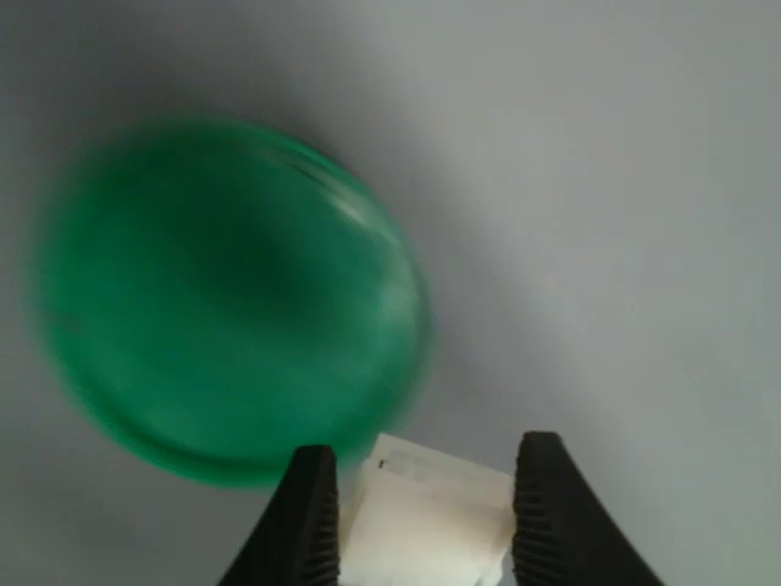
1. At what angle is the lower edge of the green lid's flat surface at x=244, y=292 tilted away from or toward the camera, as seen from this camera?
20 degrees away.
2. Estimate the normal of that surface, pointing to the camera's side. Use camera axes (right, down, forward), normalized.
x=0.04, y=0.34, z=-0.94
